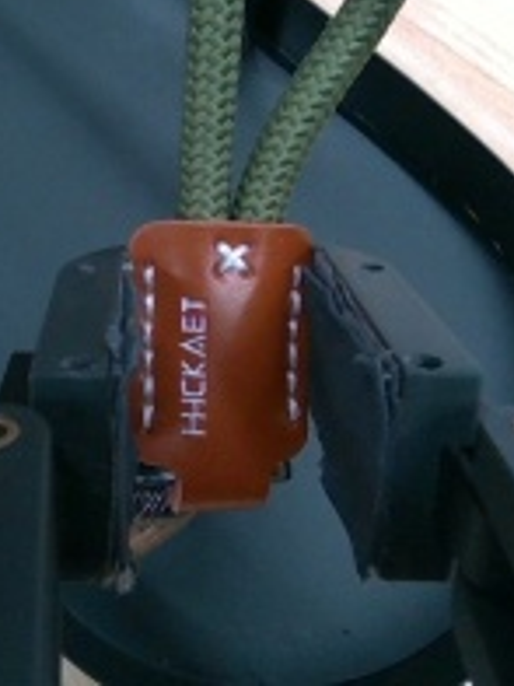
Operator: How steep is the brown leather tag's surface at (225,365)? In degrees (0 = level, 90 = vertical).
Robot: 13°
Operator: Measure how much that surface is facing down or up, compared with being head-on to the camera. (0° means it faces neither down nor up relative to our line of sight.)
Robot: 4° down
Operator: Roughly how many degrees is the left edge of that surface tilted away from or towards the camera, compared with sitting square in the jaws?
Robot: 3° towards the camera
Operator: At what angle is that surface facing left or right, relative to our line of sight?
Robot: 8° right
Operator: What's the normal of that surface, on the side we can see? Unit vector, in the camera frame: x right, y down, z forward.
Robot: x=0.18, y=0.04, z=-0.98
